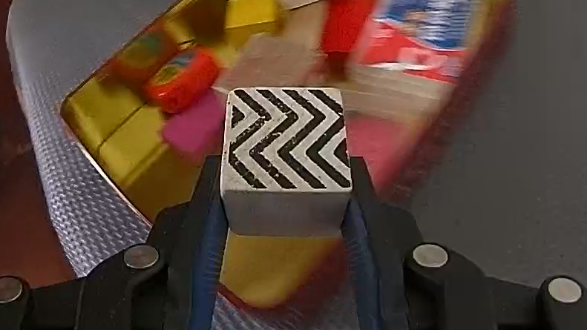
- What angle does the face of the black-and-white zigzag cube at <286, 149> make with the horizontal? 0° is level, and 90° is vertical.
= 13 degrees
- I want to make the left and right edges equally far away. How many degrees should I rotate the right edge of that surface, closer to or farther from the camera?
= turn it 1 degree farther from the camera
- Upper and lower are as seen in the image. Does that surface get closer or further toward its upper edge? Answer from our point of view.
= further
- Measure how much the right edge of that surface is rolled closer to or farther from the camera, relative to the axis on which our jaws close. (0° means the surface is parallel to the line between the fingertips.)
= 1 degree closer to the camera
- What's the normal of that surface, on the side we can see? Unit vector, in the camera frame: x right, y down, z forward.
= [0.00, -0.53, -0.85]
